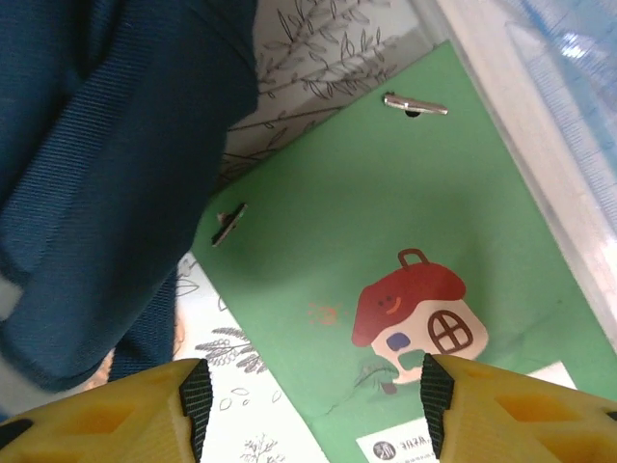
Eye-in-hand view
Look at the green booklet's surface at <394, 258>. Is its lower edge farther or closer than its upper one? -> farther
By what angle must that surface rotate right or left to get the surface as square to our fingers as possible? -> turn it right by 10°
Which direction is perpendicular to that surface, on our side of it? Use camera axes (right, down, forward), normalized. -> [-0.18, 0.18, -0.97]
